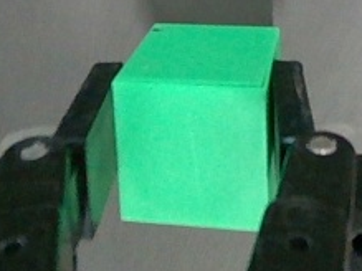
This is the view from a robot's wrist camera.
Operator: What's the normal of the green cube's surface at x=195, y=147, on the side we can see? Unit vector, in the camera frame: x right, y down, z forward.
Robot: [-0.22, 0.40, -0.89]
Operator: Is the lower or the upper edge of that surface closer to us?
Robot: Upper
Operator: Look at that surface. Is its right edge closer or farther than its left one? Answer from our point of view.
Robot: Closer
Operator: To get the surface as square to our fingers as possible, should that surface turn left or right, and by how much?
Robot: Turn it right by 8 degrees
